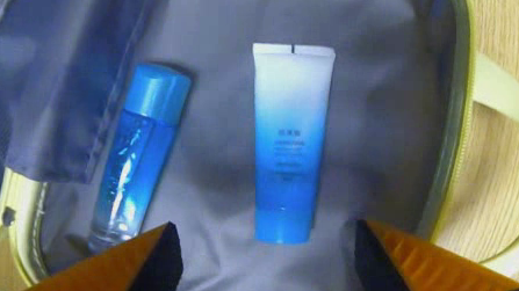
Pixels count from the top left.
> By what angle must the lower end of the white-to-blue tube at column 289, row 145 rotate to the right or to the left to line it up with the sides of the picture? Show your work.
Ends: lower column 280, row 245; upper column 296, row 45
Result: Turn it right by 4 degrees.
